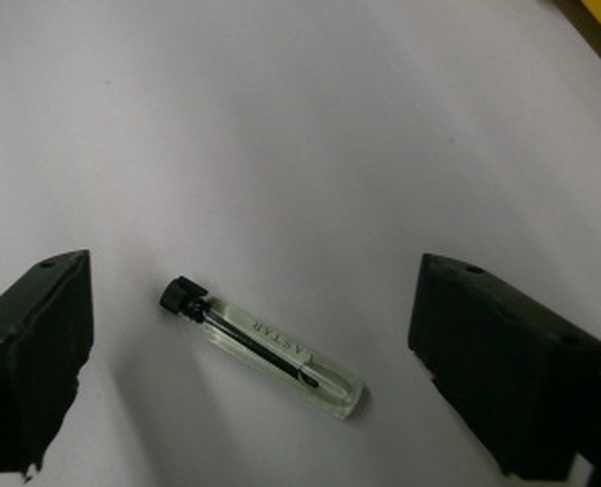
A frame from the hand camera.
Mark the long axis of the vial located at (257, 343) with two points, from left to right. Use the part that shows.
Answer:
(166, 288) and (357, 402)
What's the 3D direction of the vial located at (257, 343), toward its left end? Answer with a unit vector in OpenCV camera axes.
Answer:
x=-0.87, y=-0.49, z=-0.02
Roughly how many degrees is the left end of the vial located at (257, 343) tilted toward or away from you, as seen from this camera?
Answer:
toward by 3 deg
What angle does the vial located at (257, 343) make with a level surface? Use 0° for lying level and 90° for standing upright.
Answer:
2 deg
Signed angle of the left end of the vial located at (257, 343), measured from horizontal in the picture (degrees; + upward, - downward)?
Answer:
31
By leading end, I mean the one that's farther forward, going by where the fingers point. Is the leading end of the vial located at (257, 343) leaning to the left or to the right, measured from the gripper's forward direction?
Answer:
left
